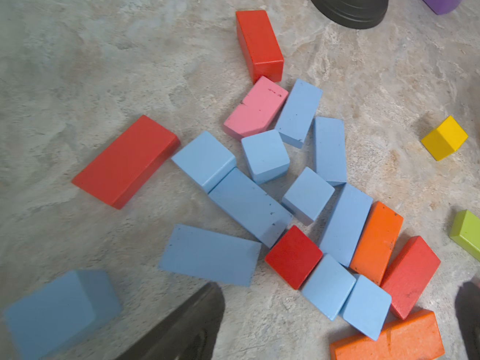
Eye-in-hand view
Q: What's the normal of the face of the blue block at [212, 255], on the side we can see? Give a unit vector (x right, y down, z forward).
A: x=-0.06, y=-0.28, z=-0.96
